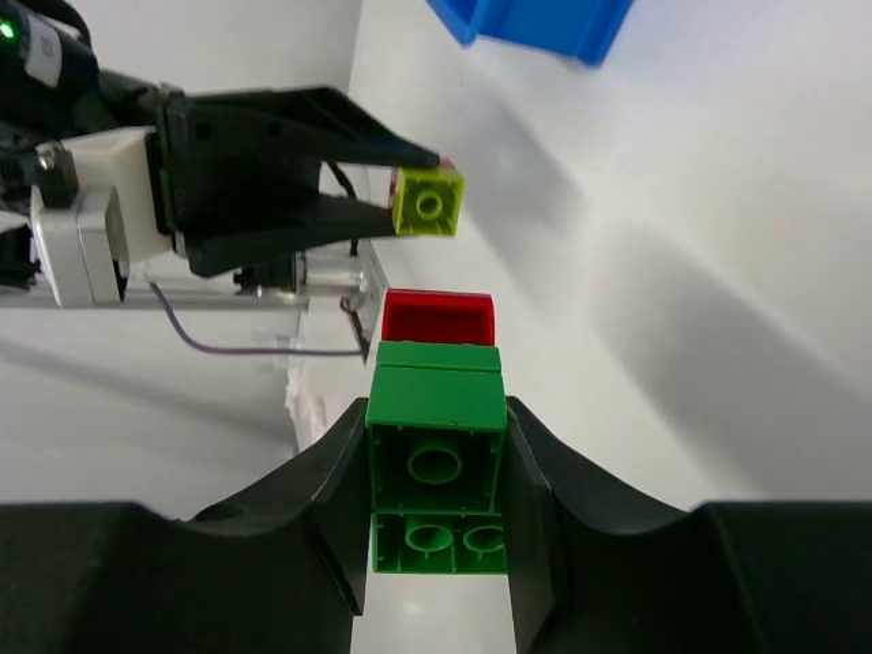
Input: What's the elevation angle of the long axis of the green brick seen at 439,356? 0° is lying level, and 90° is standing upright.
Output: 65 deg.
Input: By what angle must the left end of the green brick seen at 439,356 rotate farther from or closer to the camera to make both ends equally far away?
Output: 0 deg.
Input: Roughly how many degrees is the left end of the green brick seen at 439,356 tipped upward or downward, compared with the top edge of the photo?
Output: Upward by 3 deg.
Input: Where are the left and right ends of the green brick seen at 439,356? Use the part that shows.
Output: 377,353 and 501,359
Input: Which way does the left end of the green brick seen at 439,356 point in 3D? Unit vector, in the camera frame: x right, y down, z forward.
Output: [-1.00, -0.05, 0.01]
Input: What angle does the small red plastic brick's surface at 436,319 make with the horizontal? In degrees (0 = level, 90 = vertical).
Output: 69 deg.
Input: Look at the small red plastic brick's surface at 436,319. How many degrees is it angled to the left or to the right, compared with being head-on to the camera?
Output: To the right by 2 deg.
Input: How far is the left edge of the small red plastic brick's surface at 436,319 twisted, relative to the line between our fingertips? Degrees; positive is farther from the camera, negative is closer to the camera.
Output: -3
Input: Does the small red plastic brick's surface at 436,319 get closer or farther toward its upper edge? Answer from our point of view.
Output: Farther.
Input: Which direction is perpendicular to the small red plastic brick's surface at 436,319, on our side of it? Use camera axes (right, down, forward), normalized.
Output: [0.04, -0.39, -0.92]
